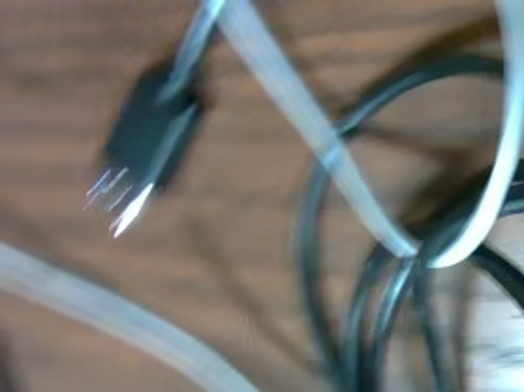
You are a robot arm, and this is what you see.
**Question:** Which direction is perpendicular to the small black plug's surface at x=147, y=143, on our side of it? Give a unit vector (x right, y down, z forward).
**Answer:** x=-0.61, y=0.28, z=-0.74

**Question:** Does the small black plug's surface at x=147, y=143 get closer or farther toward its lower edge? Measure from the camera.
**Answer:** Farther.

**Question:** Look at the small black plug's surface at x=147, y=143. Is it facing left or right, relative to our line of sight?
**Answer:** Left.

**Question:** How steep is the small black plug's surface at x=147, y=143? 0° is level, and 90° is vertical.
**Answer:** 0°.

